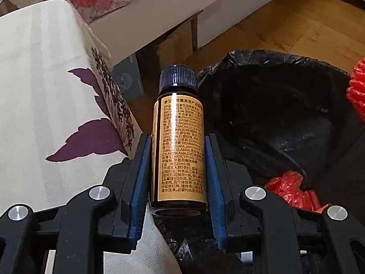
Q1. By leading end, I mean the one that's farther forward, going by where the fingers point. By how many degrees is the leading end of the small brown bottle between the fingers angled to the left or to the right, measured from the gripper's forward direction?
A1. 0°.

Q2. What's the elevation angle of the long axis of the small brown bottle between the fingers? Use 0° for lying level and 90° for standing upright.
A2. 5°.

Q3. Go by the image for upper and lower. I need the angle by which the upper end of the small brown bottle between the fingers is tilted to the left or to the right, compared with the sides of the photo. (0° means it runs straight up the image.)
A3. 0°.

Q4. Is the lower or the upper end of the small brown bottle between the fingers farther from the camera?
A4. The upper end.

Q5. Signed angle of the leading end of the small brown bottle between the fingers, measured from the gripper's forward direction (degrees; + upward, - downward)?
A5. 35

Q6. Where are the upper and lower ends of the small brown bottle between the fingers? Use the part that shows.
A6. [176, 65] and [176, 216]

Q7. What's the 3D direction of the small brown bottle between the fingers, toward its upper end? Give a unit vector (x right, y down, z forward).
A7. x=-0.01, y=-0.89, z=0.45

